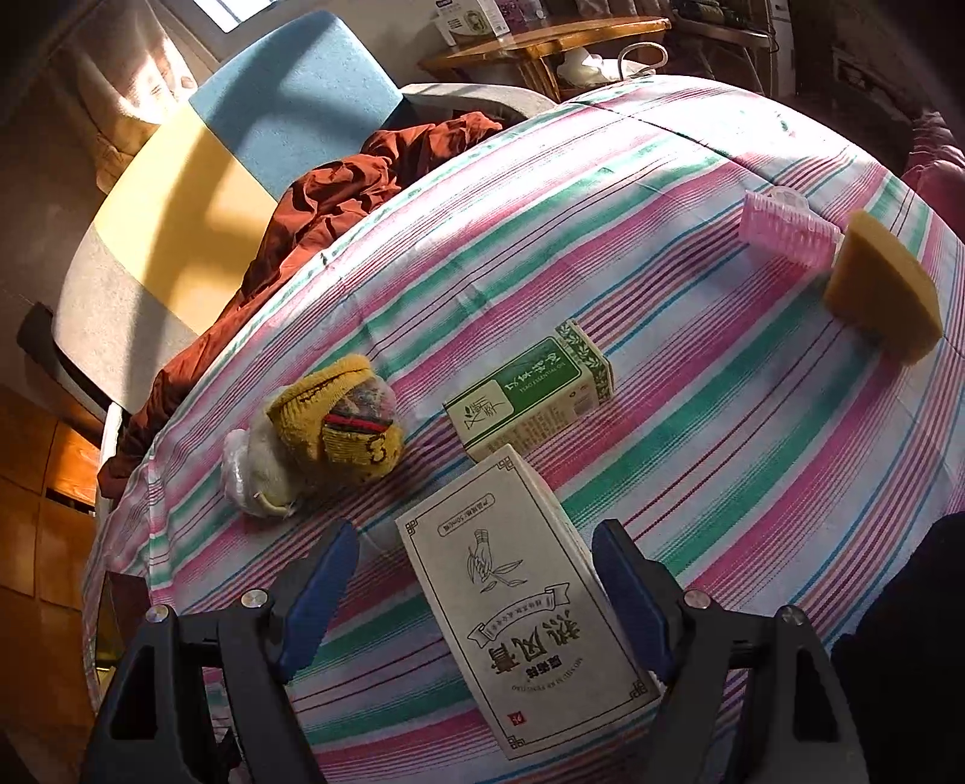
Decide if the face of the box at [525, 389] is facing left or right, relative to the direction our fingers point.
left

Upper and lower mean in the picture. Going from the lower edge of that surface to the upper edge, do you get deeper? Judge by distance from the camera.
yes

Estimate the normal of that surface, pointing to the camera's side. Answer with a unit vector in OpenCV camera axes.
x=-0.36, y=-0.44, z=-0.82

